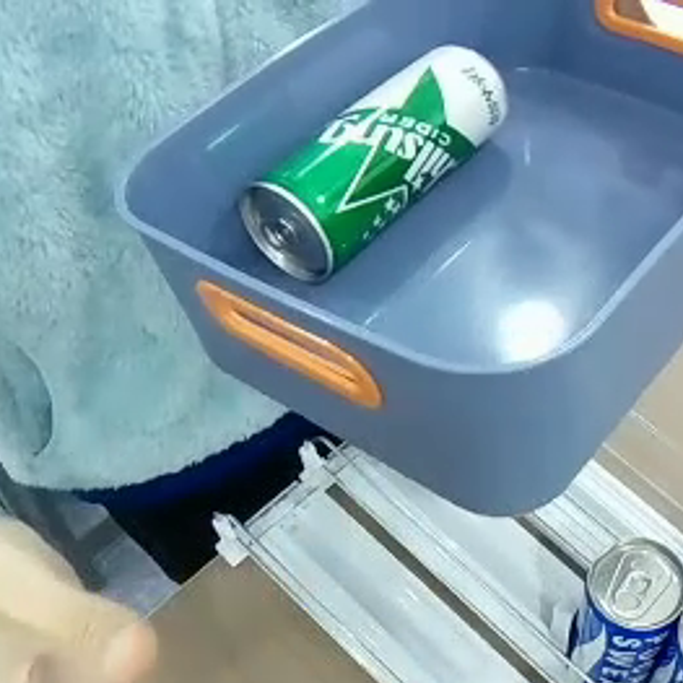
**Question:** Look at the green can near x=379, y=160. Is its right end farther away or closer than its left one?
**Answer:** farther away

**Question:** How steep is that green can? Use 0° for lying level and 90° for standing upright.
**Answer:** 2°

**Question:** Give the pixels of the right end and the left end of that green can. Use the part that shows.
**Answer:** x=493, y=67 and x=268, y=257

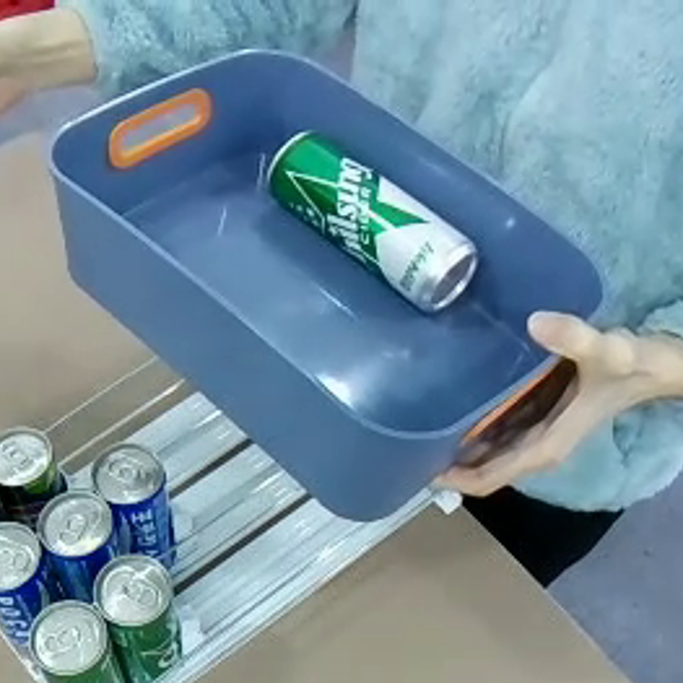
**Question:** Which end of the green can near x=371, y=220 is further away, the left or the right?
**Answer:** the left end

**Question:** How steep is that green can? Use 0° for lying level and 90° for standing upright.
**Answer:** 1°

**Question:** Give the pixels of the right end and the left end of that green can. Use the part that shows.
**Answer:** x=465, y=289 and x=275, y=156

